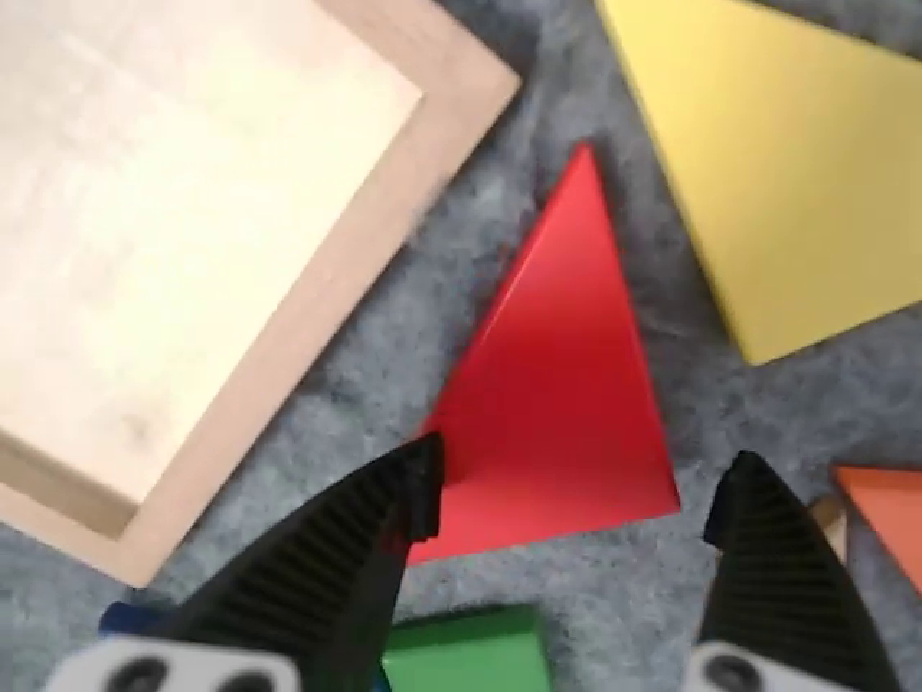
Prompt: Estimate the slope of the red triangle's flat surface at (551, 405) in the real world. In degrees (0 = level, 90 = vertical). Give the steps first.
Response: Normal (right, down, forward): (-0.10, 0.43, -0.90)
Up: (-0.03, 0.45, -0.89)
Result: 5 degrees

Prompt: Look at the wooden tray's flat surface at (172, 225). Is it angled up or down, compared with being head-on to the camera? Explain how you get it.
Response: Normal (right, down, forward): (-0.04, 0.43, -0.90)
Result: down

